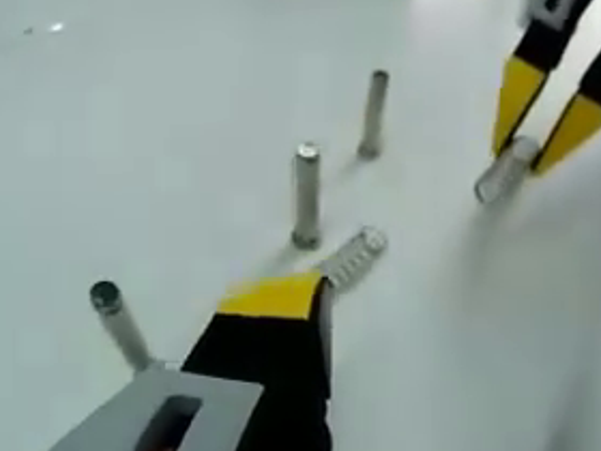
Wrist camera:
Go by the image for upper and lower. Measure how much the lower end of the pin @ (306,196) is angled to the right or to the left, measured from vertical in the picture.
0°
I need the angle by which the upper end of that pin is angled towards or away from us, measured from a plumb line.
towards by 2°
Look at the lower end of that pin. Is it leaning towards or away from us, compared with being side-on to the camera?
away
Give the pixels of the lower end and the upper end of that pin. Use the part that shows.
(307,248) and (307,144)
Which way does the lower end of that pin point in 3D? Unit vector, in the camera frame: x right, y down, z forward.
x=0.00, y=0.69, z=0.73
